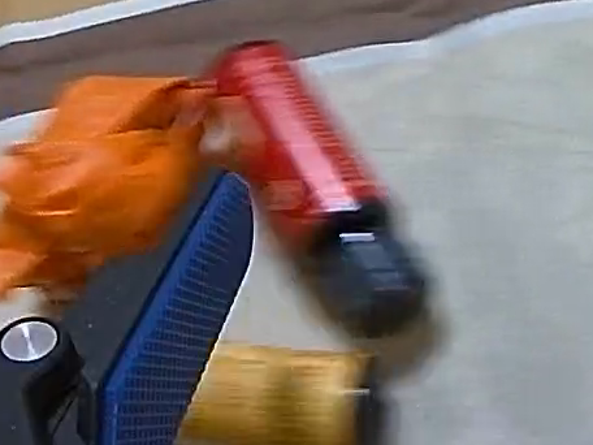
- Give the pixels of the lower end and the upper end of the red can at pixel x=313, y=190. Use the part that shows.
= x=398, y=329 and x=234, y=48
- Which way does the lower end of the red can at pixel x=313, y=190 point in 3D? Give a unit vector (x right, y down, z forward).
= (0.44, 0.79, -0.42)
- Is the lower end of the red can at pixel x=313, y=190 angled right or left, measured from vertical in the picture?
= right
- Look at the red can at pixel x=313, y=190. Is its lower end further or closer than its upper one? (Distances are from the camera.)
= closer
